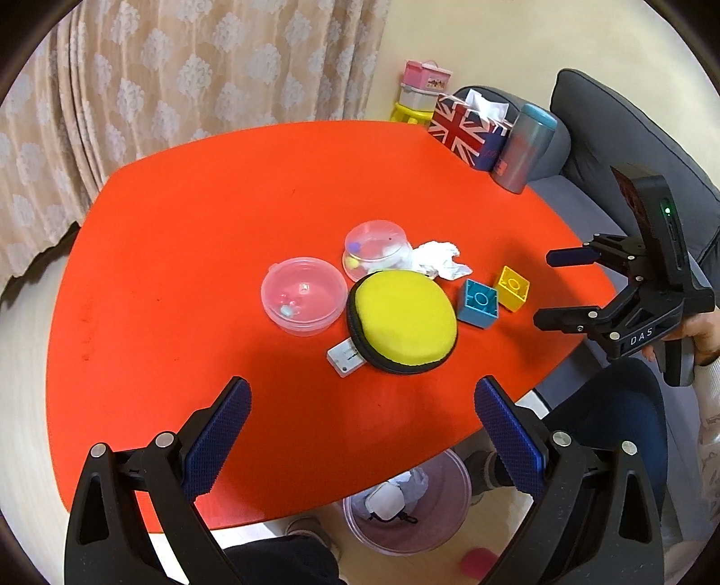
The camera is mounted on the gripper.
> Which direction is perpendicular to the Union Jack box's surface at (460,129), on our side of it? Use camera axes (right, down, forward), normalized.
x=-0.93, y=0.21, z=-0.31
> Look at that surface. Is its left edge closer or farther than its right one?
farther
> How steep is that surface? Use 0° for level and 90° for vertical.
89°
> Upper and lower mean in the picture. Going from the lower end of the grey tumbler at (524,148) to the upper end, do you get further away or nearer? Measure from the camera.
nearer
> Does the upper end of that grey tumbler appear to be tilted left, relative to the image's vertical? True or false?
false
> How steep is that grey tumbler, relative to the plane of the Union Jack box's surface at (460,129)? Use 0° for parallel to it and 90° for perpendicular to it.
1°
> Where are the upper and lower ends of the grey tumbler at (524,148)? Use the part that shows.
(543,109) and (504,188)
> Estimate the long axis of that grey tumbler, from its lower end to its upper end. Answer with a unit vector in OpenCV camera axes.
x=0.16, y=-0.60, z=-0.78
